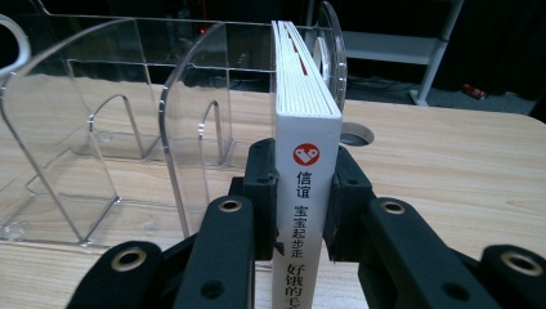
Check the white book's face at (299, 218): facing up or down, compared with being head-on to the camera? Down
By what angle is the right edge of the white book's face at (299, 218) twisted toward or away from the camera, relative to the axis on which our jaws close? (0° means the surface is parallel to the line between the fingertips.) Away by 2°
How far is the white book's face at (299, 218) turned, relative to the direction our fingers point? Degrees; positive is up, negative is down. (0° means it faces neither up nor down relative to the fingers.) -7
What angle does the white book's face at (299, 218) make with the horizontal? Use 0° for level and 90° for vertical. 76°
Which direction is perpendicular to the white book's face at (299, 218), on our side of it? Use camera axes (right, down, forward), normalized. [0.03, 0.43, -0.90]
